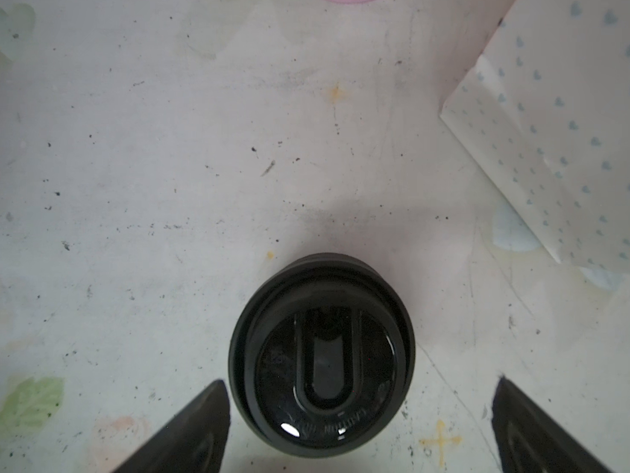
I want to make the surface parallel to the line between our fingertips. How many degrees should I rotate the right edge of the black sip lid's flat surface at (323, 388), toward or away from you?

Turn it away from me by 2°.

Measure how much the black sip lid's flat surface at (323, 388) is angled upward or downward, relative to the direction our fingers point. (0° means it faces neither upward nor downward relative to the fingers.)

Upward by 24°.

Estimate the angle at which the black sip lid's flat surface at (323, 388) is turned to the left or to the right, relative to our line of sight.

To the left by 9°.

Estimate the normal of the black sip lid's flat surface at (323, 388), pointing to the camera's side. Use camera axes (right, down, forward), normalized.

x=-0.18, y=0.07, z=-0.98

